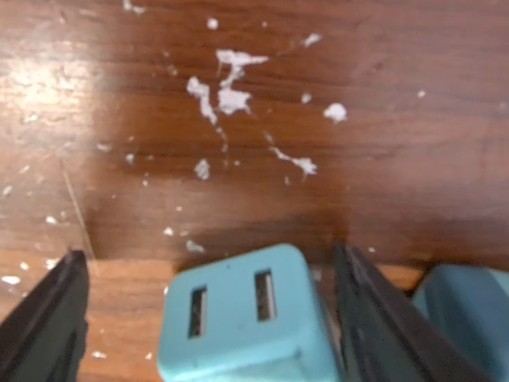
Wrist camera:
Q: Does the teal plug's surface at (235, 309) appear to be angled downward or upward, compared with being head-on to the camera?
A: up
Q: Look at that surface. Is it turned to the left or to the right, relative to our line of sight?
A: left
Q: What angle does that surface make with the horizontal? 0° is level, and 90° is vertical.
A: 88°
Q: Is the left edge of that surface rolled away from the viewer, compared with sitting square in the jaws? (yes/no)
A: yes
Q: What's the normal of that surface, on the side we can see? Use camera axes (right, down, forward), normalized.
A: (-0.28, -0.65, -0.71)
